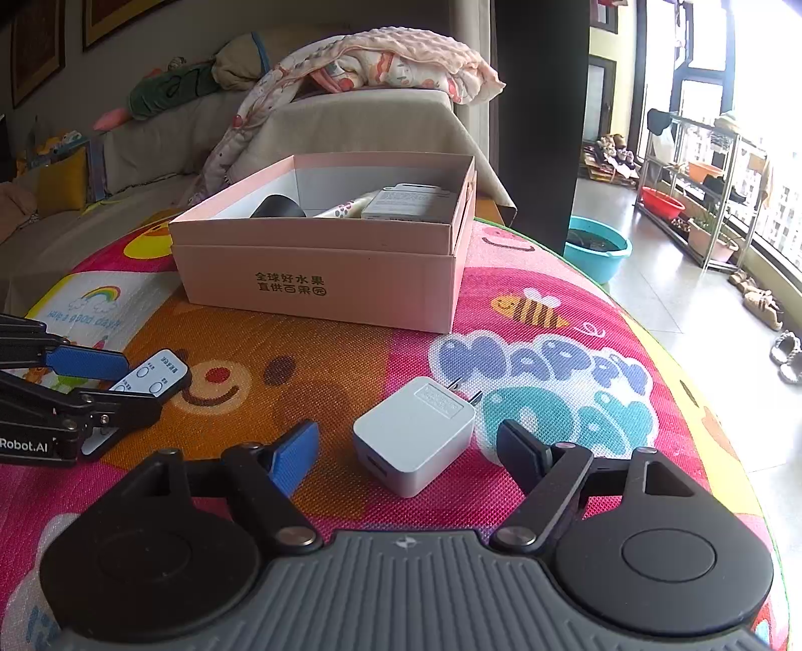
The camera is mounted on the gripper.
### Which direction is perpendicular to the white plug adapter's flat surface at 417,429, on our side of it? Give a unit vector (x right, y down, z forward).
[-0.01, -0.79, -0.61]

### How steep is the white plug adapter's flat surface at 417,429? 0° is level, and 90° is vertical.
1 degree

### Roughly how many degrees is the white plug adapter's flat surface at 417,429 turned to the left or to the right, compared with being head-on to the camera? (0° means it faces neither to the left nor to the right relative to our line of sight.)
2 degrees right

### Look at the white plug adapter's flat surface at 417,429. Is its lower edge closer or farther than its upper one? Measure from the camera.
closer

